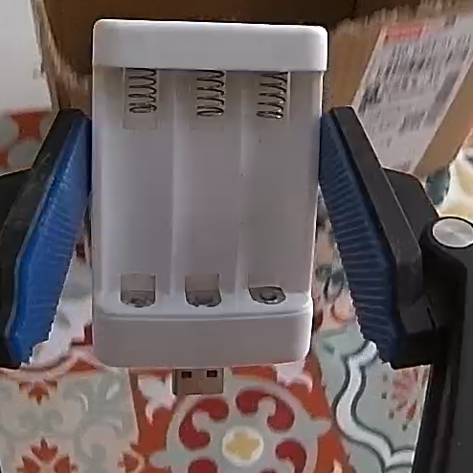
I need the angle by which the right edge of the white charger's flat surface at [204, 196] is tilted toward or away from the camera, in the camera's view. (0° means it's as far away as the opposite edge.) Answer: Away by 2 degrees.
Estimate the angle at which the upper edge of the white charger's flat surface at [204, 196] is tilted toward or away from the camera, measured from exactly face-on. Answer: Toward by 2 degrees.
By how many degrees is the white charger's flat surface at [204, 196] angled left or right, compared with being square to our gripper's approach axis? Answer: Right by 1 degree.
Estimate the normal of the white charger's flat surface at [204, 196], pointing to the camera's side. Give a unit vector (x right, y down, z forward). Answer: x=0.09, y=0.11, z=-0.99
